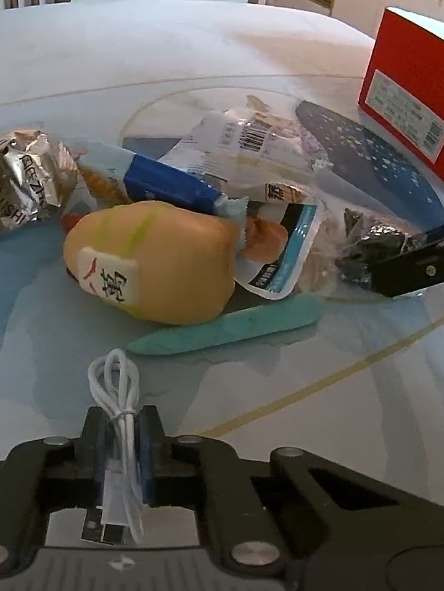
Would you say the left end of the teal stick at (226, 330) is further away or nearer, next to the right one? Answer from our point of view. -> Nearer.
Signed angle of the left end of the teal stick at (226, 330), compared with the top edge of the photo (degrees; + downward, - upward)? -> 13
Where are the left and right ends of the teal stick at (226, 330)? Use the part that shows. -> (126, 352) and (324, 305)
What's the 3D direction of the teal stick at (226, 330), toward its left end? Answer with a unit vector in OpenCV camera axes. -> [-0.89, 0.18, -0.41]
